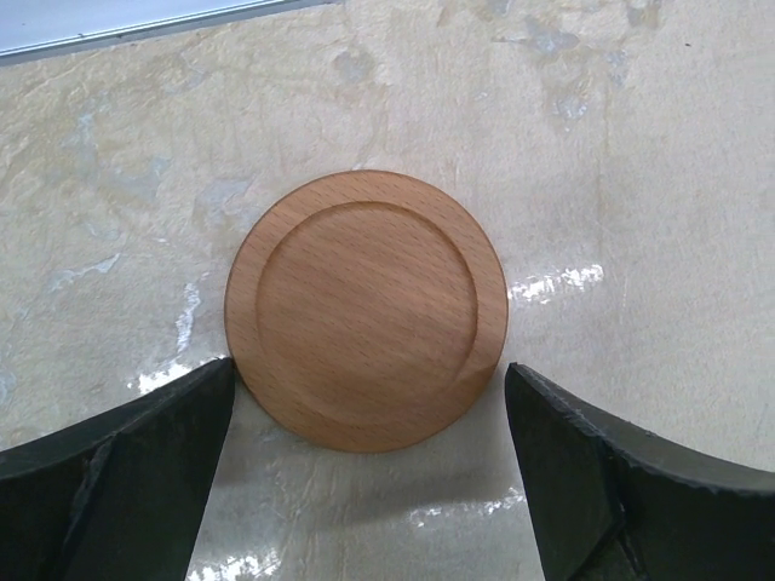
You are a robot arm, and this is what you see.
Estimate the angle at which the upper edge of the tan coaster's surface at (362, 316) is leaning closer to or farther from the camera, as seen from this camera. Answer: 4° closer
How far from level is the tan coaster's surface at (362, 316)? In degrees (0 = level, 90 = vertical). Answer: 3°
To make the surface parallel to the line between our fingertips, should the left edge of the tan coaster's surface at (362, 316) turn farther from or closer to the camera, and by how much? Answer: turn it 2° farther from the camera
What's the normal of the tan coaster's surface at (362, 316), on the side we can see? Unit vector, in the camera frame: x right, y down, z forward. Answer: (0.03, 0.01, -1.00)
